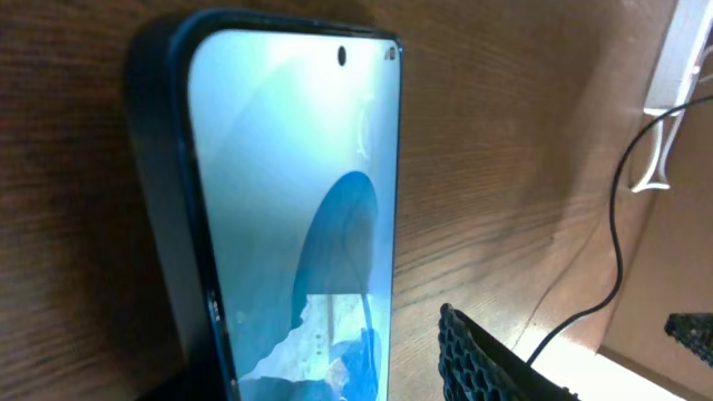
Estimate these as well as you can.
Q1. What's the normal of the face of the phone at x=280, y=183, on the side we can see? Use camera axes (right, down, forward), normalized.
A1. x=0.81, y=0.23, z=-0.54

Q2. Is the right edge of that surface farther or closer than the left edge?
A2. Farther.

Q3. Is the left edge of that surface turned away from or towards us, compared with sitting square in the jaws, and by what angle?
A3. Towards us by 54 deg.

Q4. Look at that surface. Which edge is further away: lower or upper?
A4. The lower edge.

